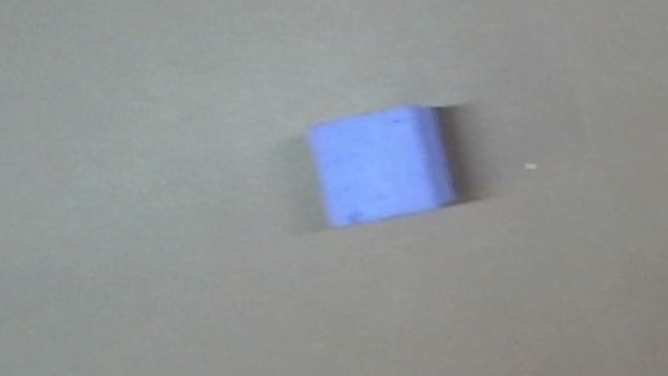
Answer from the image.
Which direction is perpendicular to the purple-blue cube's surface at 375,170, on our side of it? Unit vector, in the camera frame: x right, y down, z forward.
[-0.32, 0.07, -0.94]

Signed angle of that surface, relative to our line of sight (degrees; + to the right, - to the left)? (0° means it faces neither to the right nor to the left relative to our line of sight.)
-16

